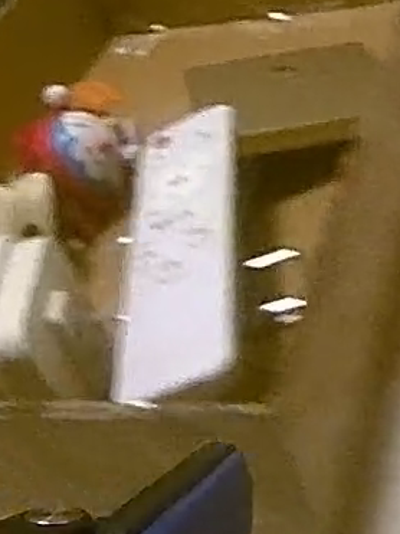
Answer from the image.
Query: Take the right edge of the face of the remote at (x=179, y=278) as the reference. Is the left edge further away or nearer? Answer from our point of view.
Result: Further away.
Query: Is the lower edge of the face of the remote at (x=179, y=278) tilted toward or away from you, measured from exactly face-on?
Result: Toward me.
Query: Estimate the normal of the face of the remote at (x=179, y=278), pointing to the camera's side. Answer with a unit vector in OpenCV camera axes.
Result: [-0.48, -0.69, -0.54]
